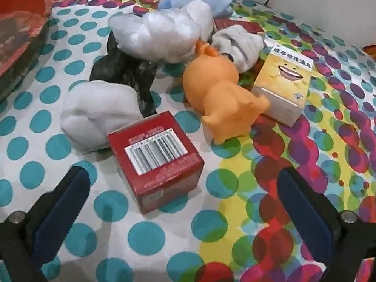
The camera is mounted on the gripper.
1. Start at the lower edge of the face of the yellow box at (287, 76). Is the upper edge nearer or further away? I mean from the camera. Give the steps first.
Normal (right, down, forward): x=0.09, y=-0.51, z=-0.85
Result: further away
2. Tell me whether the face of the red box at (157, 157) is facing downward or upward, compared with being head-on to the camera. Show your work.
Normal (right, down, forward): x=0.10, y=-0.51, z=-0.85
Result: up
